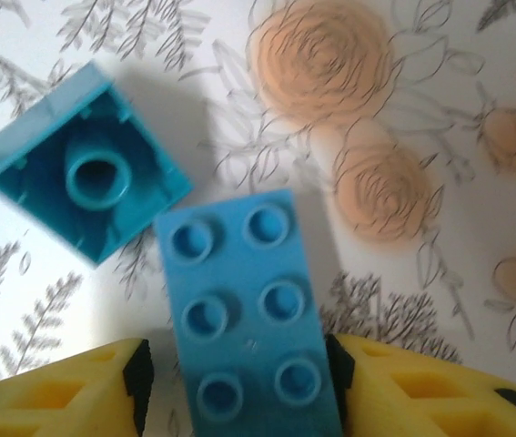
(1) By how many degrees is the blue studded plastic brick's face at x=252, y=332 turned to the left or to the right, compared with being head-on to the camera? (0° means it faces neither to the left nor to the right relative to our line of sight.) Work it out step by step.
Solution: Normal (right, down, forward): [0.04, -0.06, -1.00]
Result: to the right by 2°
